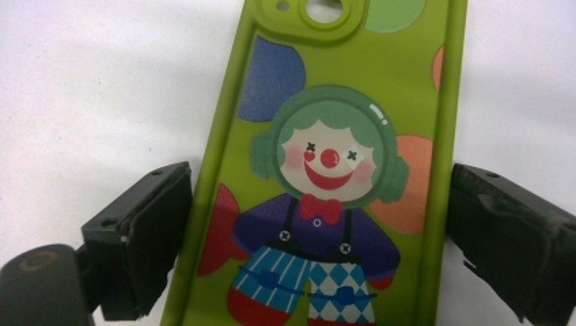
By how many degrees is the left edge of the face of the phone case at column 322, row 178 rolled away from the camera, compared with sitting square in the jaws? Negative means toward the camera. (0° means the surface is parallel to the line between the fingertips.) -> 1
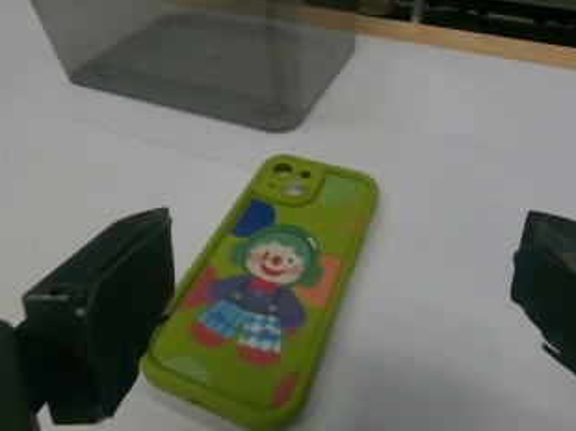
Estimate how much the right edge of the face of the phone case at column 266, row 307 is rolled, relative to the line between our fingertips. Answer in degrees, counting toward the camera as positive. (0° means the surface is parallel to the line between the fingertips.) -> 1
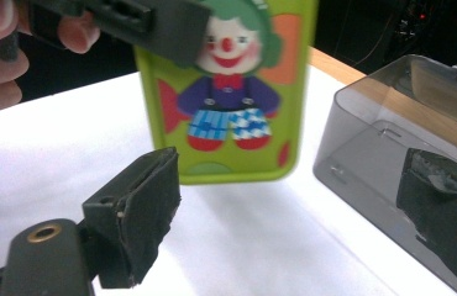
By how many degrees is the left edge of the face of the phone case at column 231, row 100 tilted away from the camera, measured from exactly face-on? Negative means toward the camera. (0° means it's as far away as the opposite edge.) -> -1
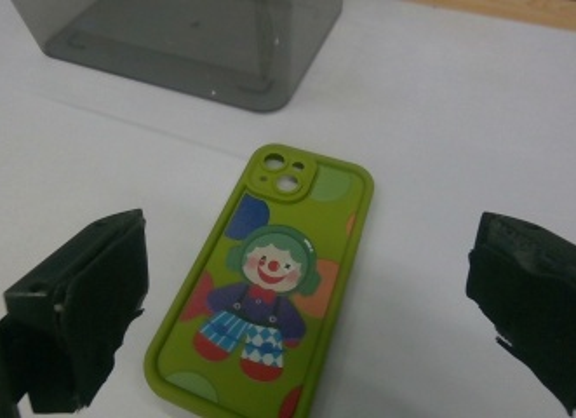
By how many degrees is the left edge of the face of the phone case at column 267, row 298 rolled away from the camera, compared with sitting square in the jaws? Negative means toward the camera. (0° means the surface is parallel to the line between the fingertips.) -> 2
